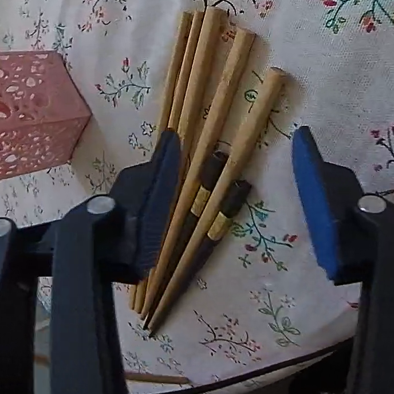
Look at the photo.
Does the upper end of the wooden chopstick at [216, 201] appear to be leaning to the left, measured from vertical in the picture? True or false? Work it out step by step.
Ends: upper [279, 68]; lower [149, 329]
Result: False.

